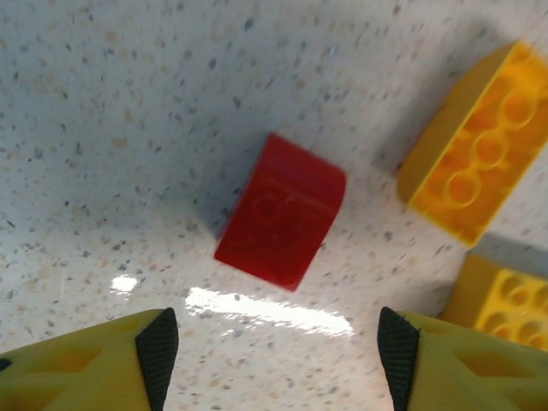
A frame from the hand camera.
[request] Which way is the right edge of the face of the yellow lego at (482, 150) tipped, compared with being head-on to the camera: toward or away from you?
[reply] Away from me
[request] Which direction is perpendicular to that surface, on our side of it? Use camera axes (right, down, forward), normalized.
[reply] (0.09, 0.19, -0.98)
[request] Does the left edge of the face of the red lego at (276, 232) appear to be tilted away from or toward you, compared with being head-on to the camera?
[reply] Toward me
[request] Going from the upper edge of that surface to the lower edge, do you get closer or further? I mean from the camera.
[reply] Further
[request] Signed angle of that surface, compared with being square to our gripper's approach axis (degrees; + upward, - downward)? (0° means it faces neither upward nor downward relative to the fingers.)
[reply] 13
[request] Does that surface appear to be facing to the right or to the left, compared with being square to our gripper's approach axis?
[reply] To the right
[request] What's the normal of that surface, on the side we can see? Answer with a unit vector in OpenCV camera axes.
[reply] (0.21, 0.24, -0.95)
